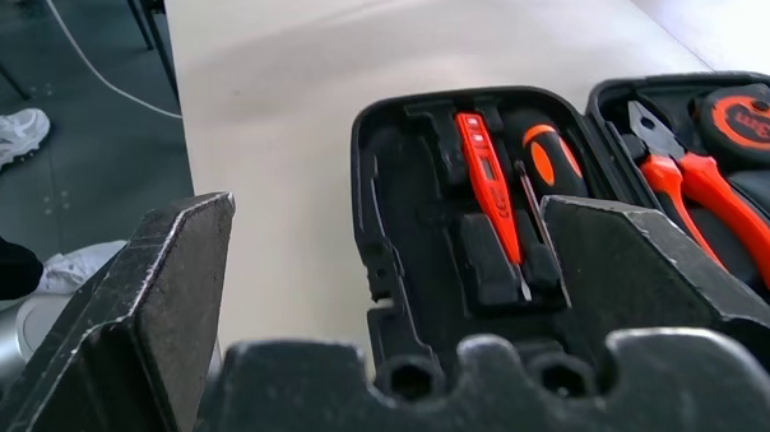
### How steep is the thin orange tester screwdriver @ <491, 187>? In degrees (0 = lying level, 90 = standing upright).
3 degrees

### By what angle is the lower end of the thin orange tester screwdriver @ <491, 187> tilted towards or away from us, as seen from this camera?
33 degrees towards us

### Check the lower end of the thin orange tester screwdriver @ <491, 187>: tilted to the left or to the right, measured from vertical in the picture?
to the right

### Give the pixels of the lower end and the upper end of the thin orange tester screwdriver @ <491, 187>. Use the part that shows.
<518, 266> and <465, 110>

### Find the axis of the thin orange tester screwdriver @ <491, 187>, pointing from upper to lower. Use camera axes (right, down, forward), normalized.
[0.15, 0.84, -0.53]

